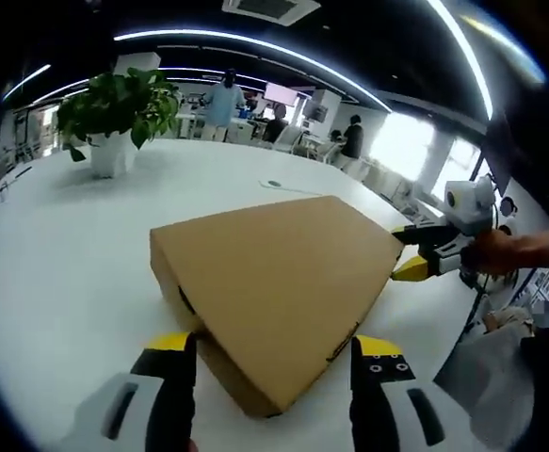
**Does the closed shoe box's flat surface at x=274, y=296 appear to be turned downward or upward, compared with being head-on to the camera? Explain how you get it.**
Normal (right, down, forward): [0.30, -0.81, -0.50]
Result: up

